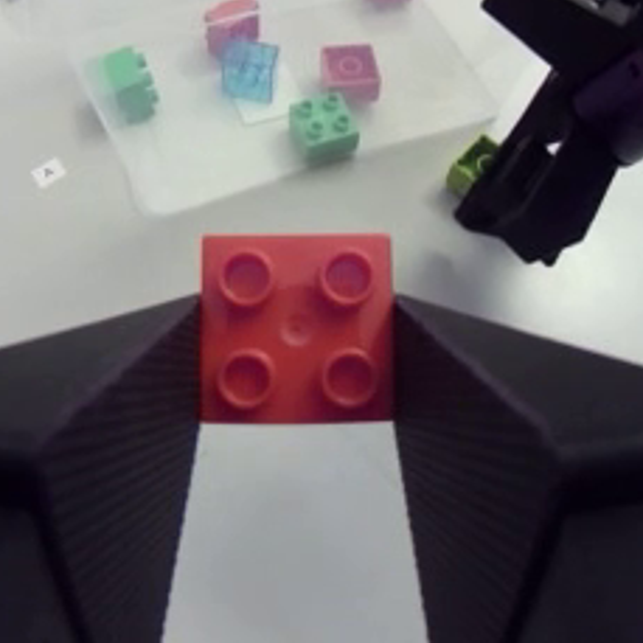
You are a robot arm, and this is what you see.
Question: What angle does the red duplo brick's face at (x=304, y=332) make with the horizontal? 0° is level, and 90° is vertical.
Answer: 22°.

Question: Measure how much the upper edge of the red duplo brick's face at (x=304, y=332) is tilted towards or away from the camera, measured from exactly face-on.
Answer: Towards by 2°.

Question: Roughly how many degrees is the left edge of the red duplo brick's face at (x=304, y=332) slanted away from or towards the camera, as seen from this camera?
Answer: Towards by 3°.

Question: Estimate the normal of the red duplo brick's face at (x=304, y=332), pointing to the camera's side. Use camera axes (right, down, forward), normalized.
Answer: (0.07, 0.02, -1.00)

